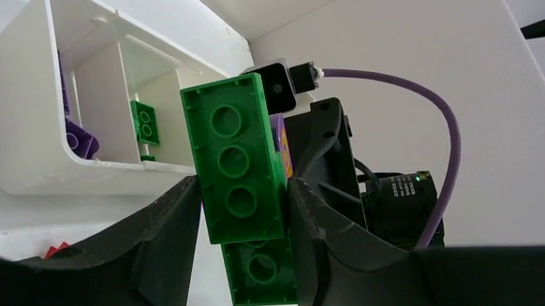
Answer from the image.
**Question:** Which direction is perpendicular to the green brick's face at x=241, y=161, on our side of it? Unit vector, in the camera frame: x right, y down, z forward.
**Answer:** x=-0.17, y=0.06, z=-0.98

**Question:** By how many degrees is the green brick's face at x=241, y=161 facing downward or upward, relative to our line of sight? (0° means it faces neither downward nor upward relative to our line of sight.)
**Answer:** 5 deg downward

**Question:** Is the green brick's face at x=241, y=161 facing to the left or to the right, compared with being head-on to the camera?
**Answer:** To the left

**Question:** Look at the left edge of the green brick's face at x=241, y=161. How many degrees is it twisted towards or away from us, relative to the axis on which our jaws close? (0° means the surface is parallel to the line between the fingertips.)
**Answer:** 11 deg away from us

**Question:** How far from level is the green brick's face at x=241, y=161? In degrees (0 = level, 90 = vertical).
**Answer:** 81 deg

